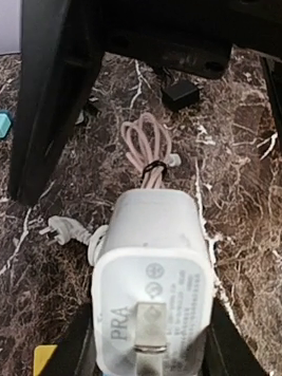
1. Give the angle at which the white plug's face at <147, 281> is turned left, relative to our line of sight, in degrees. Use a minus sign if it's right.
2
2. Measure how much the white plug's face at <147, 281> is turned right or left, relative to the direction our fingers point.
Left by 2 deg.
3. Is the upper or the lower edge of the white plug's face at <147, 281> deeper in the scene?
Lower.
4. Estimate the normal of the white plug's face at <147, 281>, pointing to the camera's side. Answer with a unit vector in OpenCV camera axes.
[-0.05, 0.27, -0.96]
